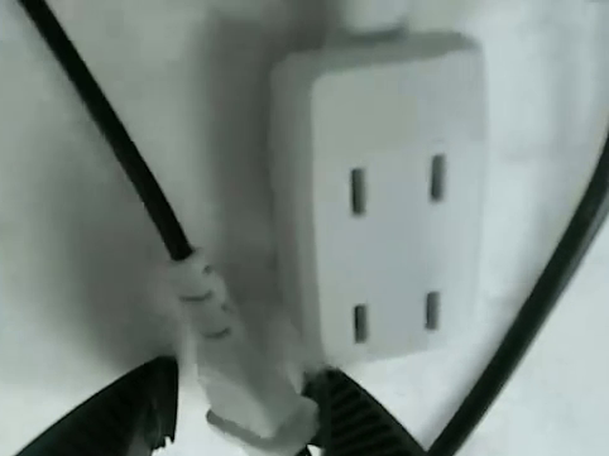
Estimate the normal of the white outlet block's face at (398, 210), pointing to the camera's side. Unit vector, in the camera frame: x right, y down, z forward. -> [0.24, 0.30, -0.92]
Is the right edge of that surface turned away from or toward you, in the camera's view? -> away
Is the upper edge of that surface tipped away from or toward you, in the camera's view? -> toward
